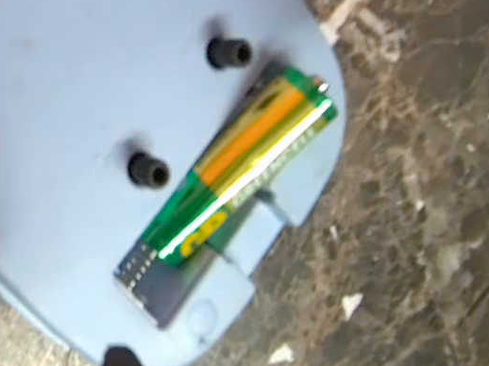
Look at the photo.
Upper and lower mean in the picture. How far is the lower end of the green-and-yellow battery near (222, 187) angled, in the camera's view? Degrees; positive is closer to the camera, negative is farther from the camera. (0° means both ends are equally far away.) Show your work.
Ends: lower (130, 294); upper (316, 76)
Axis, upper to lower (right, down, forward): x=-0.65, y=0.74, z=-0.17
Result: 8

